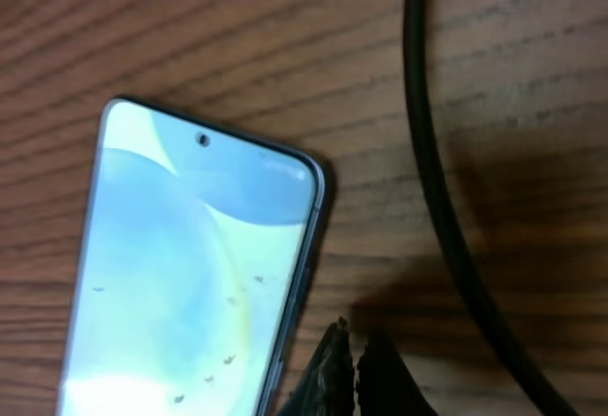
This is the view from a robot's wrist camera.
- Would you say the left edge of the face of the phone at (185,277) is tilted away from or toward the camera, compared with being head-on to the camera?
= away
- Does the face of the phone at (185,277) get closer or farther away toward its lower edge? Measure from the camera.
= farther away
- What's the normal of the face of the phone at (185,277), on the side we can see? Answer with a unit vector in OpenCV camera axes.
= [-0.41, 0.15, -0.90]
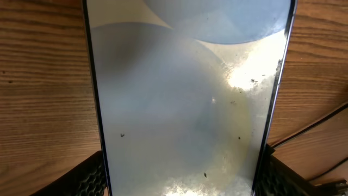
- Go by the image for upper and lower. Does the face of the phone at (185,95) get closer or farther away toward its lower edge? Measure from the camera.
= farther away
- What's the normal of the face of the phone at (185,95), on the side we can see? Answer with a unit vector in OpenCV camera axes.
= [0.08, 0.31, -0.95]
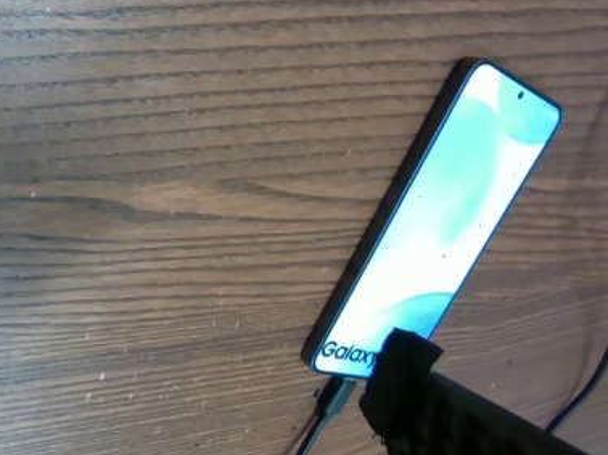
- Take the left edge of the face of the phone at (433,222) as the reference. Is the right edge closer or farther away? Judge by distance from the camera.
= farther away
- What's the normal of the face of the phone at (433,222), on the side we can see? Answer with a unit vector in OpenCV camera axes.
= [0.61, 0.39, -0.69]
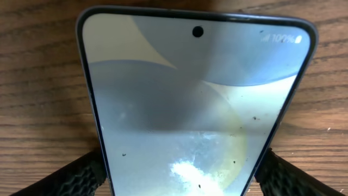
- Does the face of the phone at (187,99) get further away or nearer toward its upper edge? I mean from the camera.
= nearer
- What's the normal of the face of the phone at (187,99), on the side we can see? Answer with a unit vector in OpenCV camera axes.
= [-0.01, 0.45, -0.89]
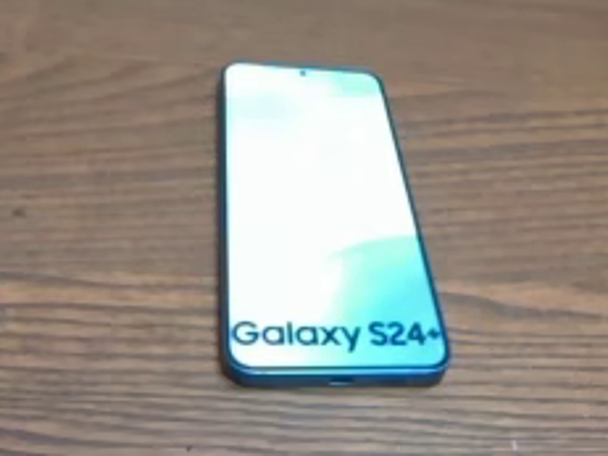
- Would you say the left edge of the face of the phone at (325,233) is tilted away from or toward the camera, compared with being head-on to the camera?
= toward
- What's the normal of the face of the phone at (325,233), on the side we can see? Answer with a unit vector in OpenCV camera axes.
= [0.16, -0.67, -0.72]
